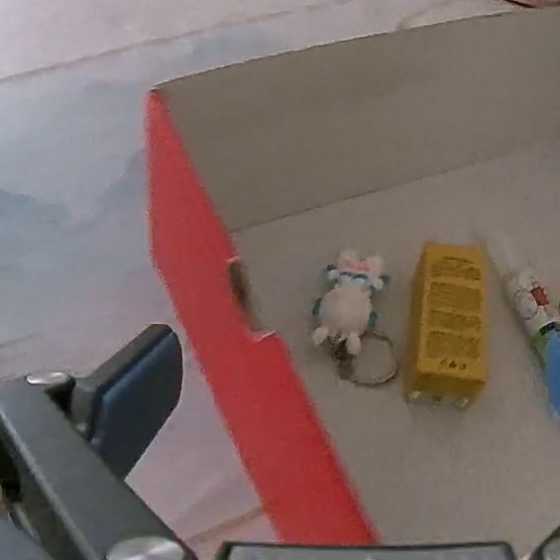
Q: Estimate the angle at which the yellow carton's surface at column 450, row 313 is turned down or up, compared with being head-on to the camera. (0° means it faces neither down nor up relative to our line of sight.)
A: 32° up.
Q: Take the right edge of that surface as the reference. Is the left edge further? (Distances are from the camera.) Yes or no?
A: No.
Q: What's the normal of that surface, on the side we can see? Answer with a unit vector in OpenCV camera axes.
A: (0.08, -0.55, -0.83)
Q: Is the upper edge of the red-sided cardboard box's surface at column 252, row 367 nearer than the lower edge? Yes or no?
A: Yes.
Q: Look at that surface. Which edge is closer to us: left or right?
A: The right edge.
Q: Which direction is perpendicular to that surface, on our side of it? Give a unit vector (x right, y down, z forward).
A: (-0.91, 0.28, -0.31)
